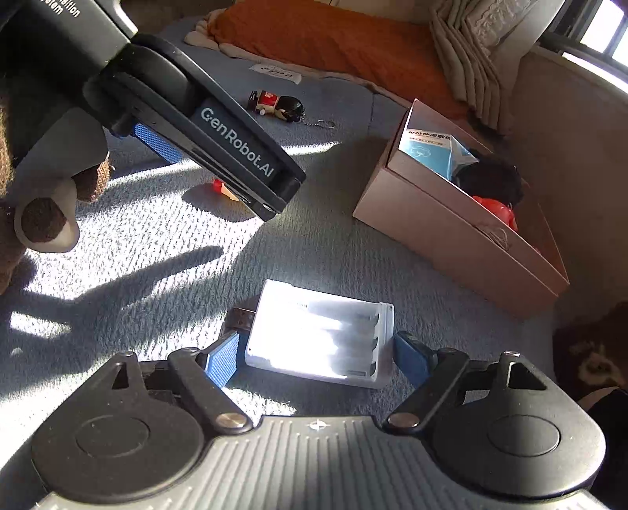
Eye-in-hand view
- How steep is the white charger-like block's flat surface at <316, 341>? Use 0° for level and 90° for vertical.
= 10°
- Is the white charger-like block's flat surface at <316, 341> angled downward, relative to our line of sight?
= nope
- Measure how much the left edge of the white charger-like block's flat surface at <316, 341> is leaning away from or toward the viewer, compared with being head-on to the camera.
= toward the viewer by 10°
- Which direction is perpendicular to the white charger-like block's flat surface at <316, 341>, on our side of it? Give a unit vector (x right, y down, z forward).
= (0.15, -0.59, -0.80)
